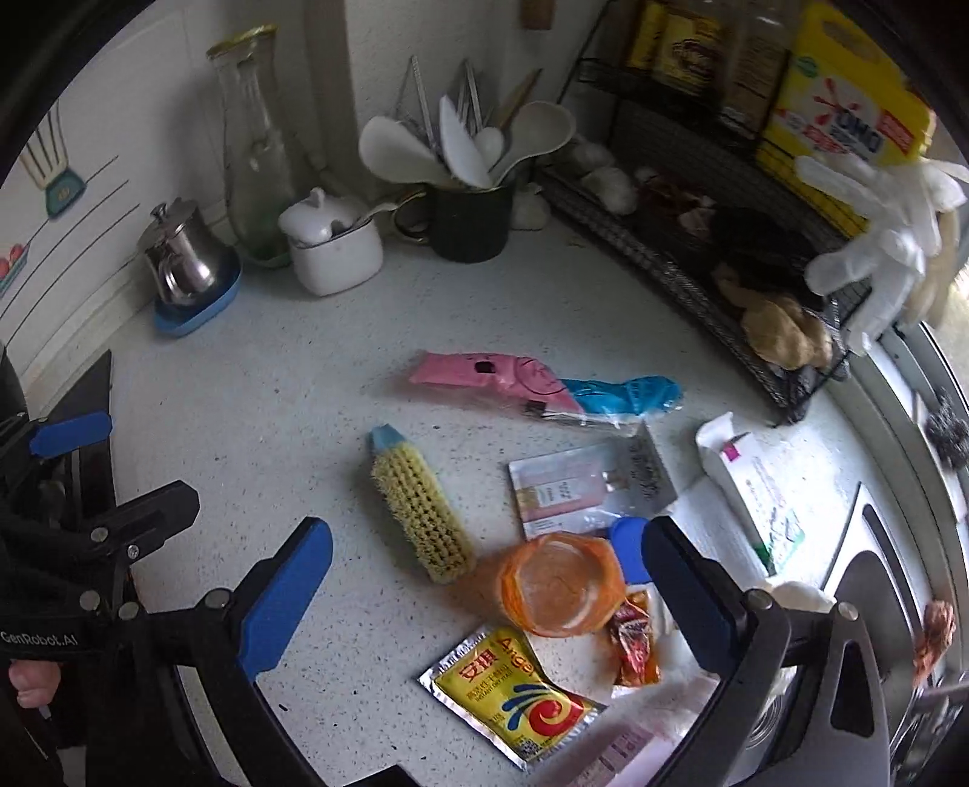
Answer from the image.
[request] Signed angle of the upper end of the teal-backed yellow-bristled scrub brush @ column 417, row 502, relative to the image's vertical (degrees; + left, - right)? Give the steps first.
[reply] Ends: upper column 378, row 427; lower column 460, row 576
Result: 29
